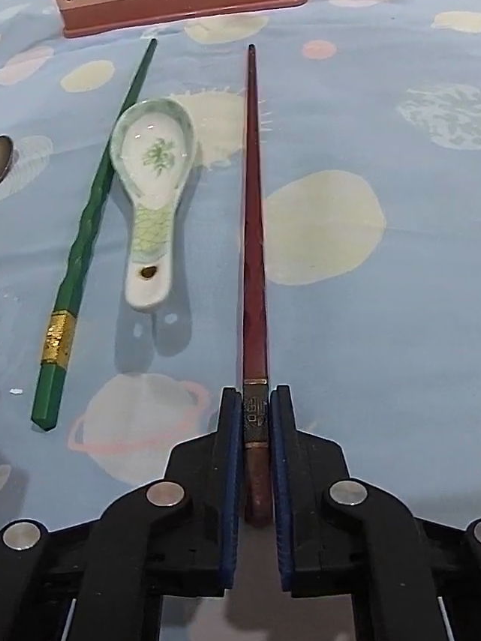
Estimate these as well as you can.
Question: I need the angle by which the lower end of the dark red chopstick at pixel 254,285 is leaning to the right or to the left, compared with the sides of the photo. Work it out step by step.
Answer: Ends: lower 258,526; upper 251,46
Result: 1° right.

